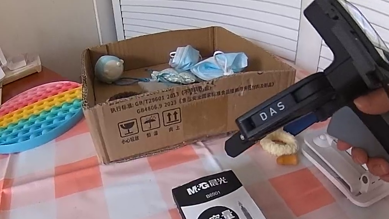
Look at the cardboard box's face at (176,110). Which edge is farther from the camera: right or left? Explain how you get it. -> Normal (right, down, forward): x=0.36, y=0.47, z=-0.81
Result: Right
